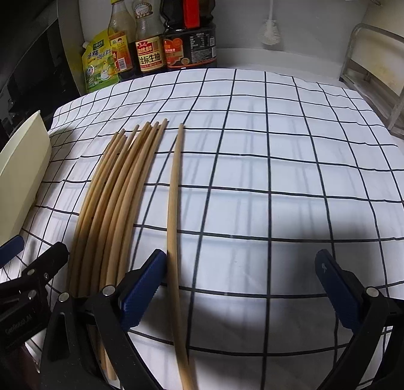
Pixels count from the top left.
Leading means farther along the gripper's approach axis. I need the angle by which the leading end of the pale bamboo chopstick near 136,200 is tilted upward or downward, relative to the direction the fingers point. 45 degrees upward
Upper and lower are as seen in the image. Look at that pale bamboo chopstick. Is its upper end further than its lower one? yes
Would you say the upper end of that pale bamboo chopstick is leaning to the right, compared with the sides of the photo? yes
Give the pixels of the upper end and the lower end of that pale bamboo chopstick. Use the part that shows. 166,118 and 120,285
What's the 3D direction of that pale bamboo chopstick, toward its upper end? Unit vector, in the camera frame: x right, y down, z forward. (0.07, -0.83, 0.55)
